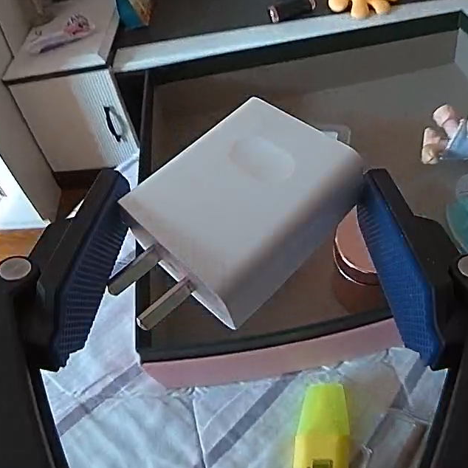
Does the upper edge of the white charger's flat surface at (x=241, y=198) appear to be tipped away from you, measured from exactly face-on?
yes
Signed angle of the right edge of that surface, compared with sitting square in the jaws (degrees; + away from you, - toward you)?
-4
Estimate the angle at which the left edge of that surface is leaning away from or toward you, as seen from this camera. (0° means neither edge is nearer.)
away from me by 3°
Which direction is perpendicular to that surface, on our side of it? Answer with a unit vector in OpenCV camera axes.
(-0.06, -0.50, -0.86)
